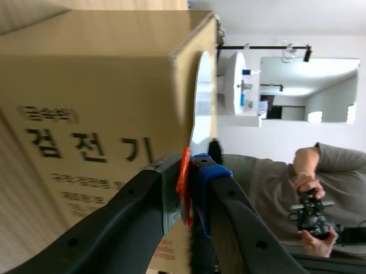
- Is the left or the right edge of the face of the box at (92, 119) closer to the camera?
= the right edge
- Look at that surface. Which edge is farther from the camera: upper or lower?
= the lower edge
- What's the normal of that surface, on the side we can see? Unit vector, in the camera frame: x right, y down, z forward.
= [-0.27, 0.55, -0.79]
